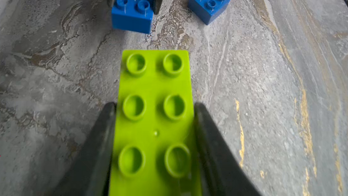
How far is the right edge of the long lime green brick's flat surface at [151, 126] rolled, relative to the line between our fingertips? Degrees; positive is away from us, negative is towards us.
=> 0
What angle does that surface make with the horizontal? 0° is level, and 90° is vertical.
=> 2 degrees
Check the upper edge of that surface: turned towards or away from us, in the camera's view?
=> Away
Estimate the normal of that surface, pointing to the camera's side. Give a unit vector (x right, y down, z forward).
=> [0.06, -0.24, -0.97]
